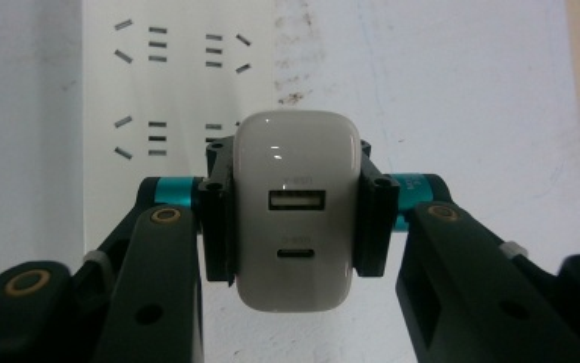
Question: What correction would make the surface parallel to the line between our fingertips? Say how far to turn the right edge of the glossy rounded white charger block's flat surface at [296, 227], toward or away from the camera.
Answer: Turn it away from the camera by 2°.

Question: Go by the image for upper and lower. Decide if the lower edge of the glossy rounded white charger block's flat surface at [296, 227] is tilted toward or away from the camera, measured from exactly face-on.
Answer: Away from the camera.

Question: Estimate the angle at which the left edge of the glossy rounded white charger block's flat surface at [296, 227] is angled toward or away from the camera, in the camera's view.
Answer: Toward the camera by 5°.

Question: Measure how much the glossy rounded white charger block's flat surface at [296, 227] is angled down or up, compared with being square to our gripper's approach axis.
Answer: Up by 4°.

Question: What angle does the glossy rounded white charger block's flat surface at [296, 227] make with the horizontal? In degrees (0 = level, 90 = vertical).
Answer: 23°.

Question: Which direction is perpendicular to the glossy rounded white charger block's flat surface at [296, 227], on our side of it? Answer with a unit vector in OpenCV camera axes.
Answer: (0.06, 0.25, -0.97)

